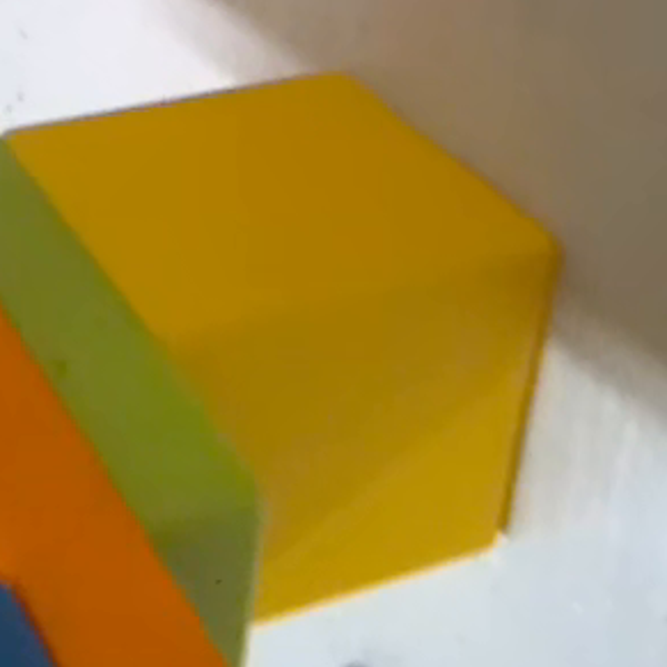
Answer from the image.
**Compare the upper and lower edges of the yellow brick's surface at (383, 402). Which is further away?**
lower

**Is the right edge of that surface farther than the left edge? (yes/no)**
yes

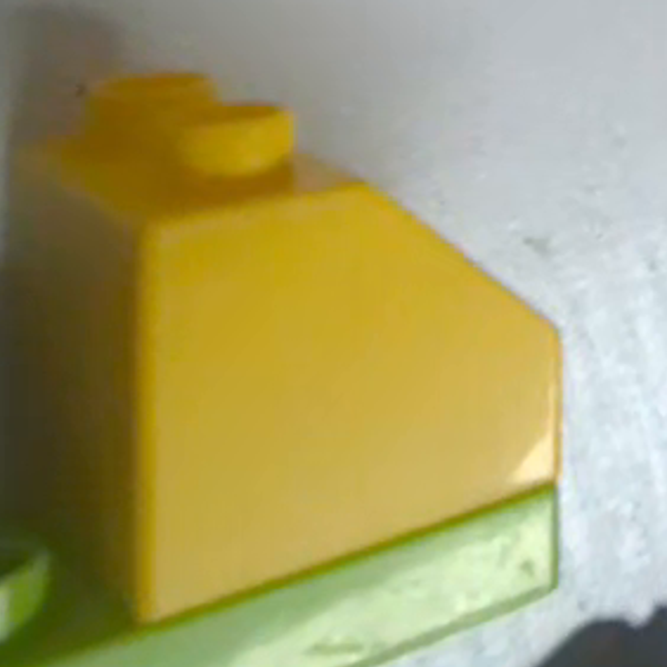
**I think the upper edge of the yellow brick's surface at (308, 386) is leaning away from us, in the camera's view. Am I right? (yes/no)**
no

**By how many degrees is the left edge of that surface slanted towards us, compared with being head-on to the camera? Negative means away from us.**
22

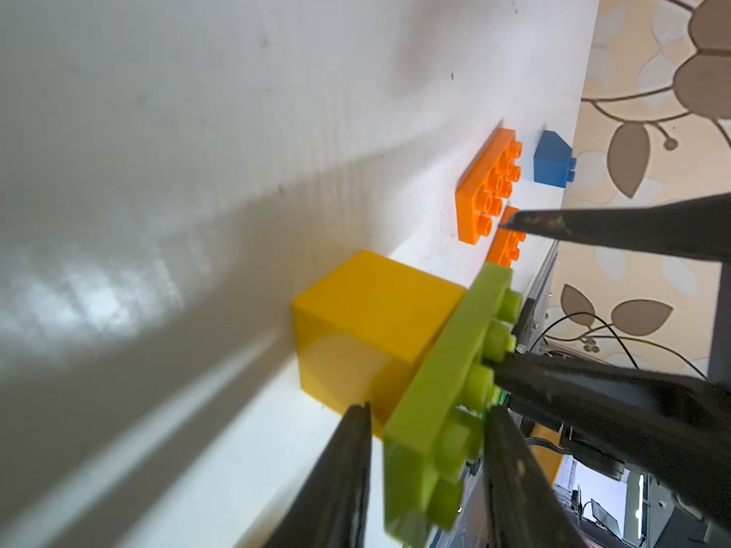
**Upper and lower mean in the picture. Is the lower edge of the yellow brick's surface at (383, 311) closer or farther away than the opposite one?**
closer

